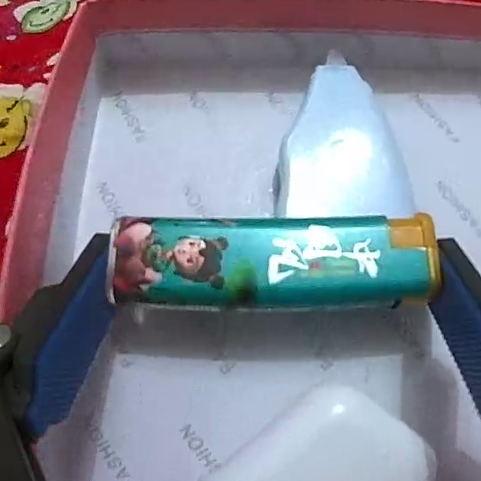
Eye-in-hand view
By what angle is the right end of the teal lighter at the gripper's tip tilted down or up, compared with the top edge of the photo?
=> 0 degrees
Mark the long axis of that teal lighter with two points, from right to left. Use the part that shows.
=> (439, 260) and (108, 257)
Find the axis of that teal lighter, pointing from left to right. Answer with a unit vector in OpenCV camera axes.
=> (1.00, 0.02, -0.09)
